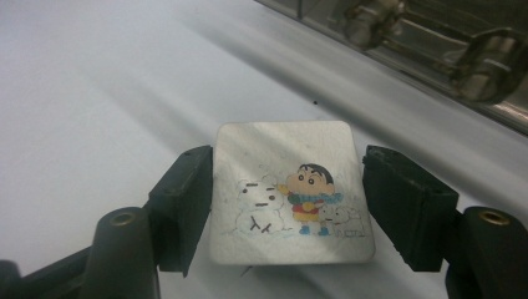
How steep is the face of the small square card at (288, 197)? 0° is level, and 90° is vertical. 3 degrees
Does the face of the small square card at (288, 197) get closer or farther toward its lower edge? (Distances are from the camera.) closer
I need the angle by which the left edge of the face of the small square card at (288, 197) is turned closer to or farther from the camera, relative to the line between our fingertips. farther by 2 degrees
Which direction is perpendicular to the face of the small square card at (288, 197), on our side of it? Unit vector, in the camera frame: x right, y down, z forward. x=-0.02, y=-0.45, z=-0.89
